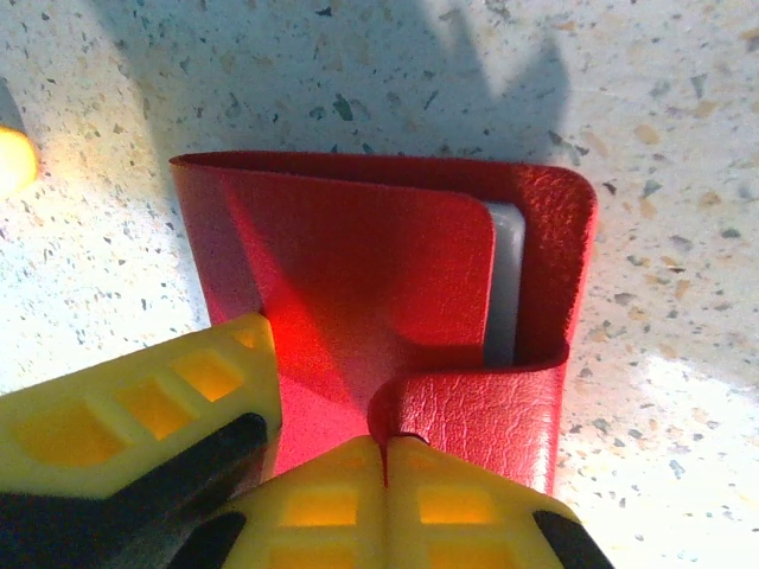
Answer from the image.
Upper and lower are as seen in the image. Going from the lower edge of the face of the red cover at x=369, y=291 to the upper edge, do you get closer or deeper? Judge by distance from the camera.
Closer.

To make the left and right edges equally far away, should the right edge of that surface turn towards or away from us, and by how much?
Turn it 29 degrees away from us.

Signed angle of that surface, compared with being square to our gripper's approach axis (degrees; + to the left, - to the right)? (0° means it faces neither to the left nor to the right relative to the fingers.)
25

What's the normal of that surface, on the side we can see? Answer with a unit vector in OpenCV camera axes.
x=-0.43, y=0.38, z=-0.82

